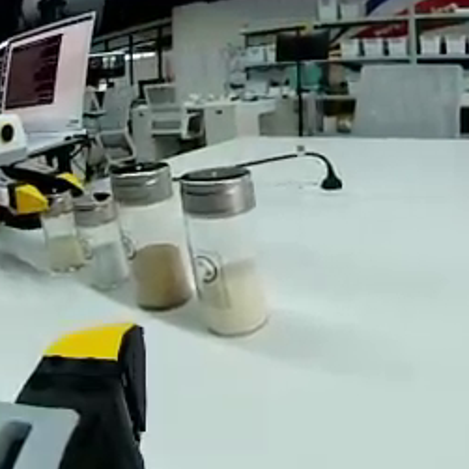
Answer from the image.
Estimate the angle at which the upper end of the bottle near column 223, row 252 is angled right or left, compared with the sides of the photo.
10° left
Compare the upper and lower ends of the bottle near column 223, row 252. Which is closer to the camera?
upper
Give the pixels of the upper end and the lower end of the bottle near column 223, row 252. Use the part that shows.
column 211, row 169 and column 240, row 335
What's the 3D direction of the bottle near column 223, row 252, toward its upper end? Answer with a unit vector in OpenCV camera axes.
[-0.13, -0.93, -0.33]
